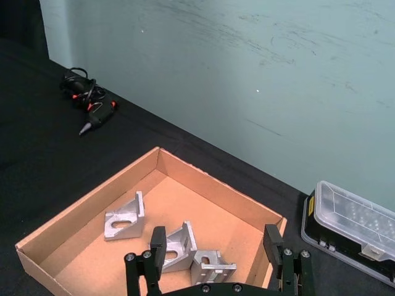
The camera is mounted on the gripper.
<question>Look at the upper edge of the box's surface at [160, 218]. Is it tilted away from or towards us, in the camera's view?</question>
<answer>Away</answer>
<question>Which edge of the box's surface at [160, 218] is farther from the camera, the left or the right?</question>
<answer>Right</answer>
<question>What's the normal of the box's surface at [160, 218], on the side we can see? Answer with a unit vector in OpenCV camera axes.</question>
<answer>x=0.25, y=-0.78, z=-0.57</answer>
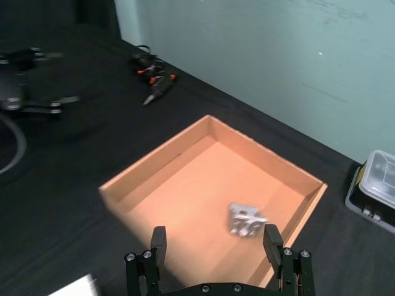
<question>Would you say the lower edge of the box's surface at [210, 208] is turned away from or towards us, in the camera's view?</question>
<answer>Towards</answer>
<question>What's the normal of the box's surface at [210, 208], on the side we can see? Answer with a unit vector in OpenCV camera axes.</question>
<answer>x=0.08, y=-0.70, z=-0.71</answer>
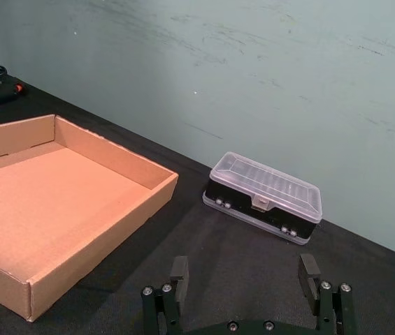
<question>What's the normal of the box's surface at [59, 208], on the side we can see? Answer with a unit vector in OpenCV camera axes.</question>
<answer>x=0.27, y=-0.85, z=-0.46</answer>
